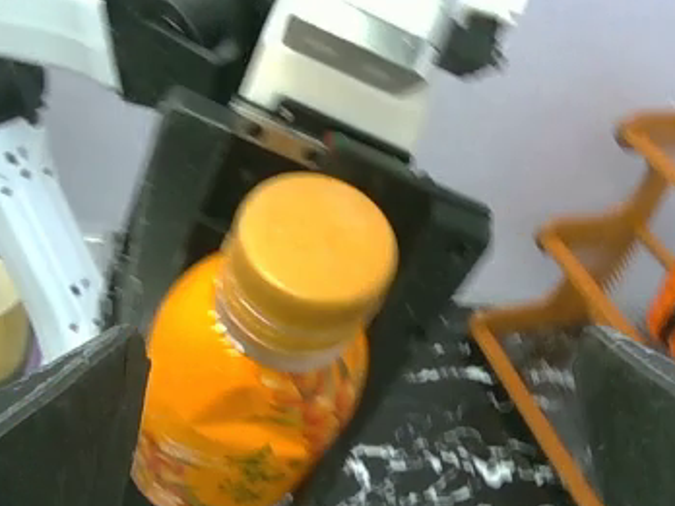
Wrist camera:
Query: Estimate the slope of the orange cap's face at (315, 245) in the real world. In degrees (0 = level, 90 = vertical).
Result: 11°
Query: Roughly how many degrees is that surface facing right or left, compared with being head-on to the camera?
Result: 16° right
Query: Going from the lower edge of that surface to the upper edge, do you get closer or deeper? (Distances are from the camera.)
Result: deeper
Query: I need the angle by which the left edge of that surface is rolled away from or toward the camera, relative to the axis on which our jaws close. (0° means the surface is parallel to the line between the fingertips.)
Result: 17° toward the camera
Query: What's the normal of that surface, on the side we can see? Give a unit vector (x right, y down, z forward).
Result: [0.25, -0.58, -0.78]
